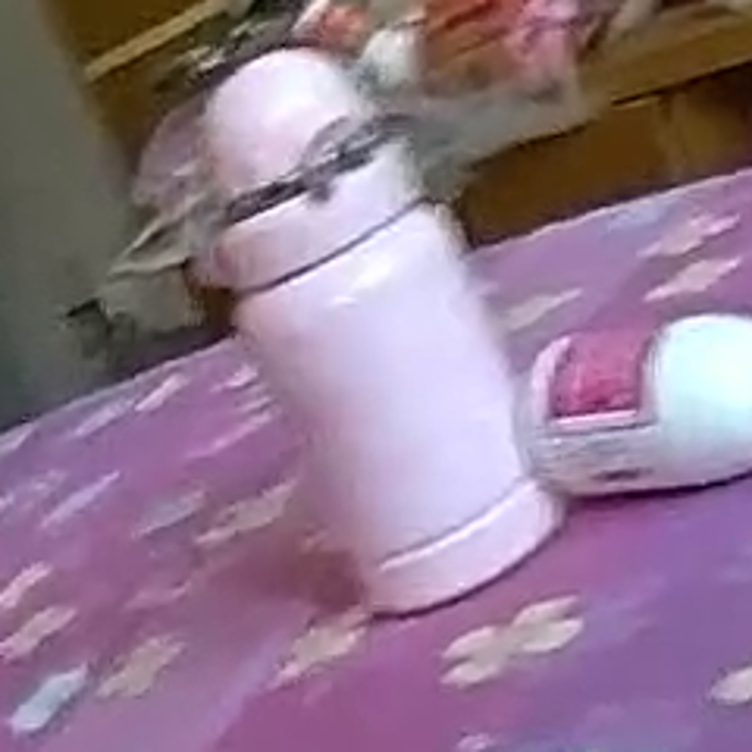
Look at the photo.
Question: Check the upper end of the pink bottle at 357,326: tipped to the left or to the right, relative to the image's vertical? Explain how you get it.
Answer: Ends: upper 260,57; lower 464,594
Result: to the left

